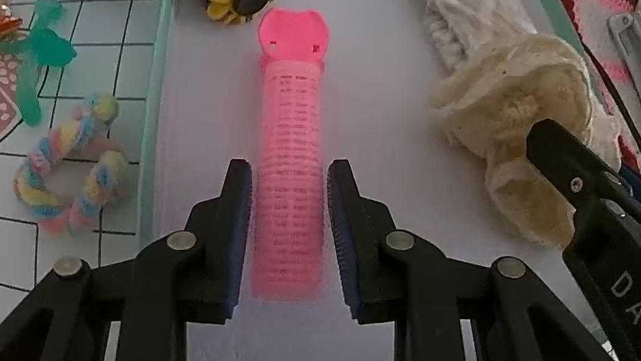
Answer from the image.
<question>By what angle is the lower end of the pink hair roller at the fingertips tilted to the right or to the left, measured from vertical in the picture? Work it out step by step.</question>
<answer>Ends: lower <285, 300>; upper <293, 9>
Result: left by 2°</answer>
